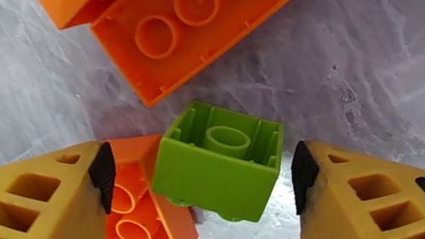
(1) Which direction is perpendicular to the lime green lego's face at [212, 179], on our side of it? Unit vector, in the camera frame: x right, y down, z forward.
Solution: x=-0.20, y=0.39, z=-0.90
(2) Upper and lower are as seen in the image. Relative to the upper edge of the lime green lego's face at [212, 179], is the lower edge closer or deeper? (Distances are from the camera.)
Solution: Deeper
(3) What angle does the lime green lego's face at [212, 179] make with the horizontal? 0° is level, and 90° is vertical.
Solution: 0 degrees
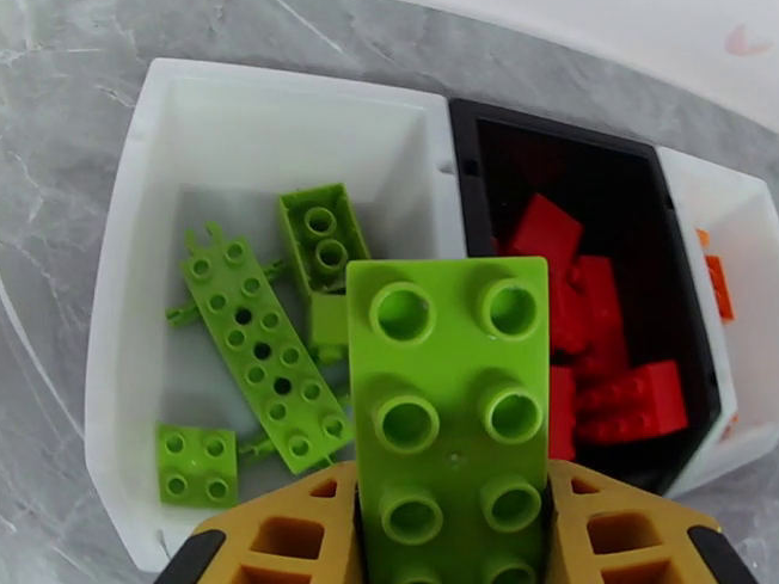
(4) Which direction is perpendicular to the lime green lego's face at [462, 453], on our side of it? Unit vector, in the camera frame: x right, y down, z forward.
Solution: x=-0.02, y=0.02, z=-1.00
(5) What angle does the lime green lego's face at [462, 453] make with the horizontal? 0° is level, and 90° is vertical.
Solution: 27 degrees
